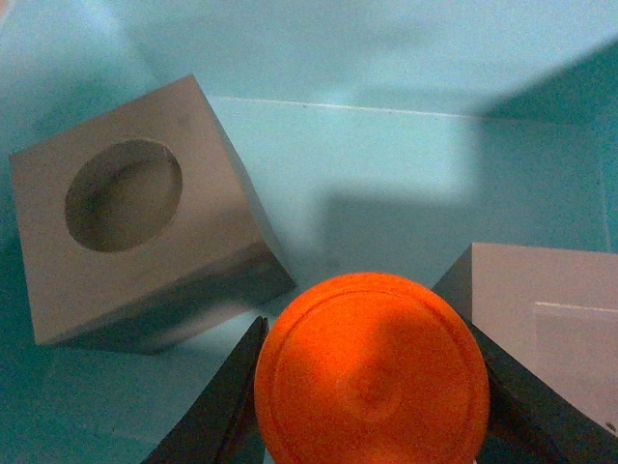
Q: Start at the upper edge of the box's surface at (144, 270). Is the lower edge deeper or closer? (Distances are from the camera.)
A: Closer
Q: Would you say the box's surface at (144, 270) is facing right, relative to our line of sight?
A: No
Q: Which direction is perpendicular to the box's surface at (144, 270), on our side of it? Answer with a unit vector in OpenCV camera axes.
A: x=-0.08, y=-0.38, z=-0.92
